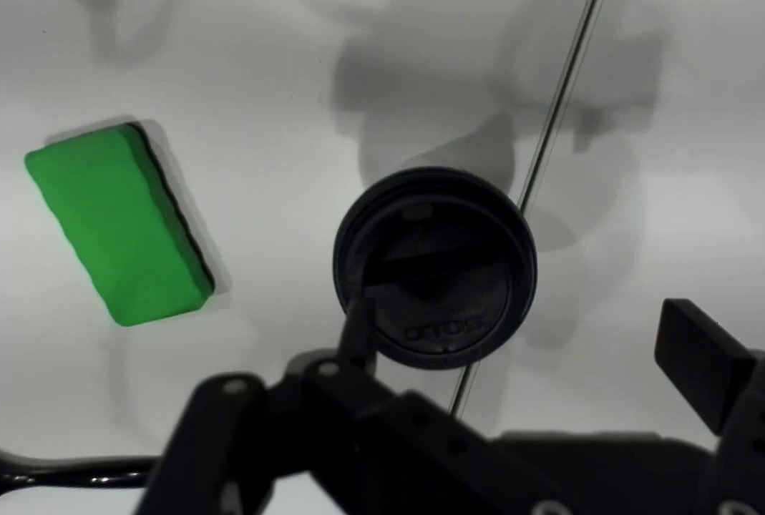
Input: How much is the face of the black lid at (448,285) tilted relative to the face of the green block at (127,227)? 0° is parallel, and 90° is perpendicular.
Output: 6 degrees
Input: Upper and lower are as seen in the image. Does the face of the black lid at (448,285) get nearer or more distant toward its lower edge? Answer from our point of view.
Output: More distant
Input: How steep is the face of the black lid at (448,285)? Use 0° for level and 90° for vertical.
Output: 6 degrees
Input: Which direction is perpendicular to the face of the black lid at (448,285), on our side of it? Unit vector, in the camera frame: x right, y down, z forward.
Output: (-0.08, 0.30, -0.95)
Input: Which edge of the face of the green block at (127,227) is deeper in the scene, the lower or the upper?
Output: The lower edge
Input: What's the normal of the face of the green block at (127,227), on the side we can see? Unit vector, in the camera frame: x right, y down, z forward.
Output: (-0.03, 0.39, -0.92)
